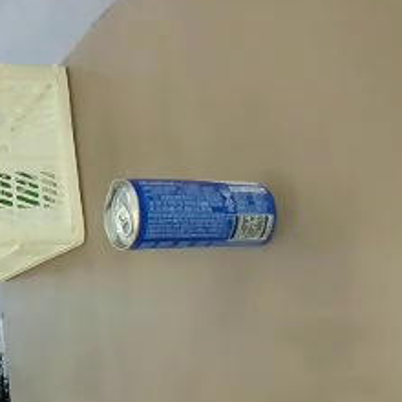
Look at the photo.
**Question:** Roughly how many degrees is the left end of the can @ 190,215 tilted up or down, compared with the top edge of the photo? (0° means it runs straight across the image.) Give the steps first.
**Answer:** Ends: left 104,215; right 276,216
Result: 0°.

